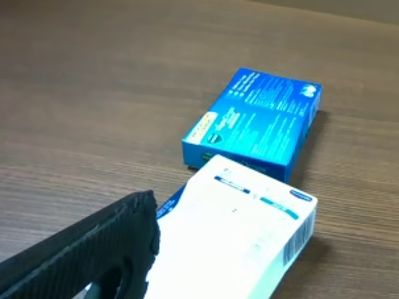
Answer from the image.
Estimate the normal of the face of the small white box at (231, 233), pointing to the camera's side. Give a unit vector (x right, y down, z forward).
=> [-0.04, -0.75, -0.66]
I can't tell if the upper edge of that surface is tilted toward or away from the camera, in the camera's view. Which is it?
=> Away.
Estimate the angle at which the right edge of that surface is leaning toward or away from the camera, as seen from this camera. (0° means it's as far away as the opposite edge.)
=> 1 degree toward.
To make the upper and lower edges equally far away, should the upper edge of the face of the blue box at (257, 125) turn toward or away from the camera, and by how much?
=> Turn it 50 degrees toward the camera.
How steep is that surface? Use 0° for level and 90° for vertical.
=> 2 degrees.
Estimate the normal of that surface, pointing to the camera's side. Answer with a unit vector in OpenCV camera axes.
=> [-0.06, -0.73, -0.68]
